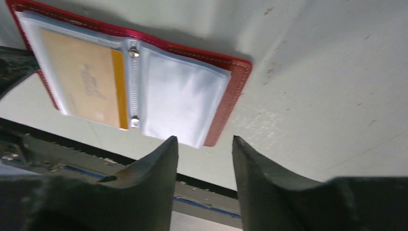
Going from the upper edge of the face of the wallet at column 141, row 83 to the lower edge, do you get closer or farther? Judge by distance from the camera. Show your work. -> Normal (right, down, forward): (-0.07, 0.74, -0.67)
Result: Farther
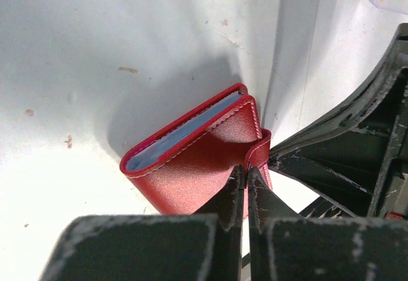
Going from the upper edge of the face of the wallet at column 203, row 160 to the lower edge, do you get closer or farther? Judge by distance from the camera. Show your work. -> Normal (right, down, forward): (0.53, 0.42, -0.73)
Result: Farther
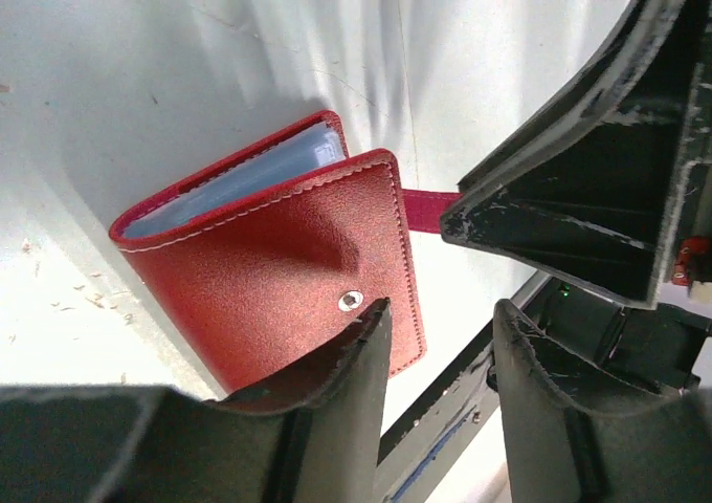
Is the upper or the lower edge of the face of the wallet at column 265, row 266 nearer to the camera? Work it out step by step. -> Normal (right, down, forward): (0.41, 0.44, -0.80)
Result: Upper
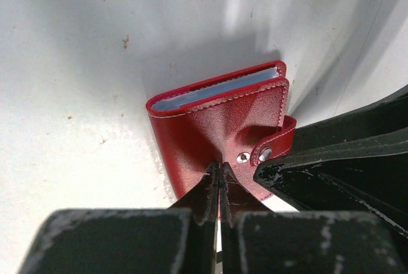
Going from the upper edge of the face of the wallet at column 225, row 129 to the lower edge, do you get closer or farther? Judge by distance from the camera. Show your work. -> Normal (right, down, forward): (0.37, 0.56, -0.74)
Result: Farther
